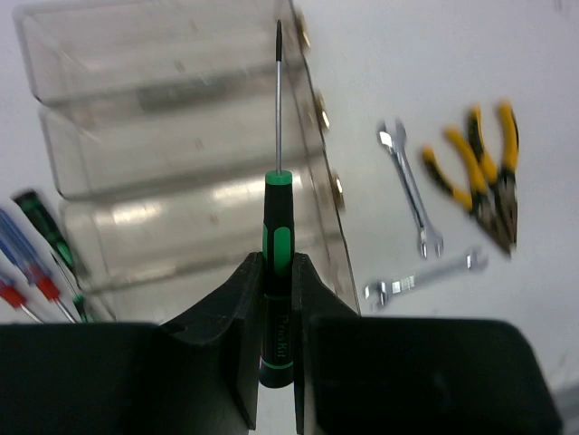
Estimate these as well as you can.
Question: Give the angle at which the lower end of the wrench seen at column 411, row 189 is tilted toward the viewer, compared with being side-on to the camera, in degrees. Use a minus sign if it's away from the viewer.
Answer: -4

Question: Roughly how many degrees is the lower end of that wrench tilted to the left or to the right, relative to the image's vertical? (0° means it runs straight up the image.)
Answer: Right by 20 degrees.

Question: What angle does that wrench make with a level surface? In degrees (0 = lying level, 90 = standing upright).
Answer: 0 degrees.

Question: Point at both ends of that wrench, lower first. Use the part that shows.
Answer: column 435, row 257 and column 387, row 122

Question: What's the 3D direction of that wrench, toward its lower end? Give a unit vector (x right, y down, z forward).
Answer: [0.35, 0.94, 0.03]

